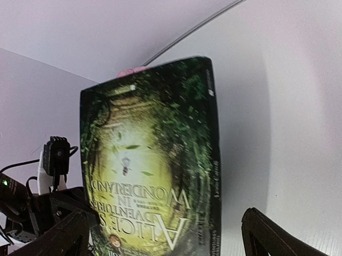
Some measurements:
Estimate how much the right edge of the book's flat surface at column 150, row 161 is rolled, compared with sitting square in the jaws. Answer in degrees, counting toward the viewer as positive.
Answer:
26
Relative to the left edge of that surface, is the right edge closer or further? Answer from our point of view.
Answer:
closer
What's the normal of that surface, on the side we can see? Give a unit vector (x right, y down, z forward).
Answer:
[-0.42, -0.06, -0.90]
